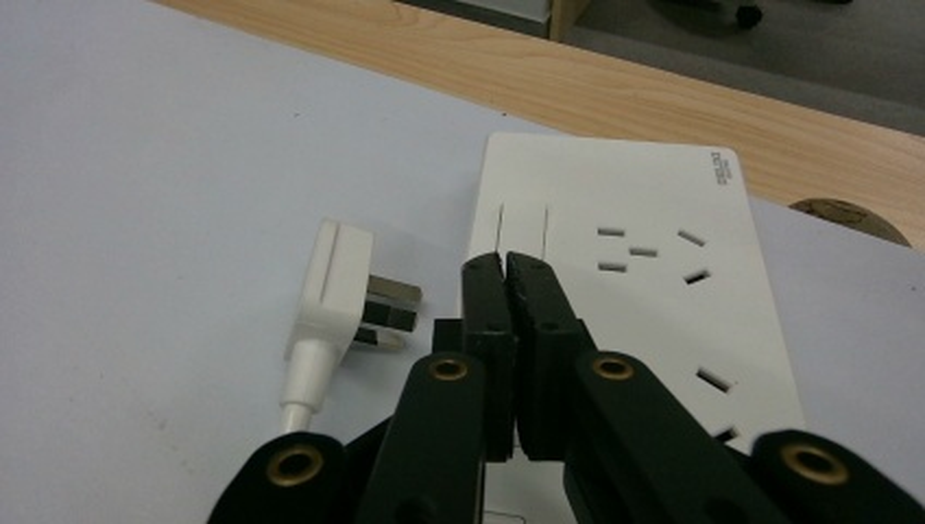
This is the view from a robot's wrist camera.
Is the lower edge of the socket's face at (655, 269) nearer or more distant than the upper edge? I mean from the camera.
Nearer.

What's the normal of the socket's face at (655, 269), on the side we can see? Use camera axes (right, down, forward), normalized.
[-0.04, -0.57, -0.82]

